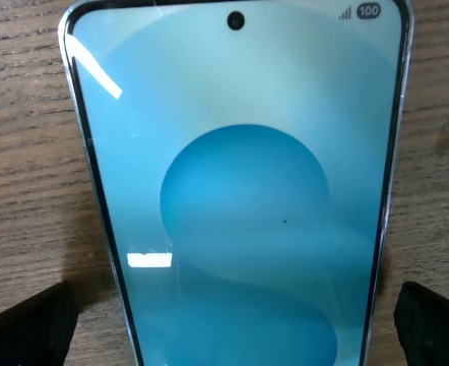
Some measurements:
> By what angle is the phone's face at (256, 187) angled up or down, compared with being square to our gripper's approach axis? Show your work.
Normal (right, down, forward): [0.01, 0.36, -0.93]
Fingers: [0.04, -0.44, 0.90]
Result: 5° up
